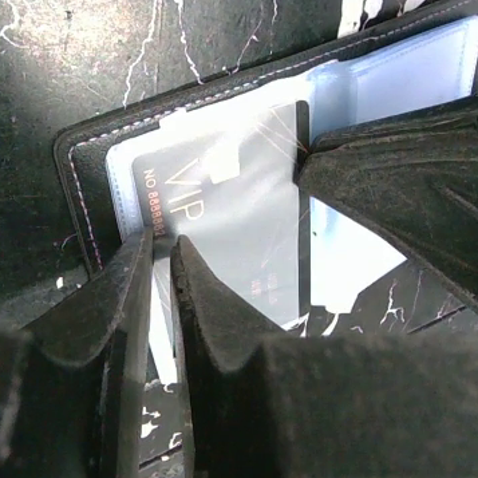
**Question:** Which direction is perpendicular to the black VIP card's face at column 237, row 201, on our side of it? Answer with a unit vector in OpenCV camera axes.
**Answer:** [0.53, 0.49, -0.69]

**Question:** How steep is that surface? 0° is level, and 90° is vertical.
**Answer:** 6 deg

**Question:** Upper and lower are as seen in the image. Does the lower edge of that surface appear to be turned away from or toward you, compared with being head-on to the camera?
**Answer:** Away

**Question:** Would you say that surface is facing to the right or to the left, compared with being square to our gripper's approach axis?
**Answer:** Right

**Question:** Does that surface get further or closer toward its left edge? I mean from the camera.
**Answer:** Closer

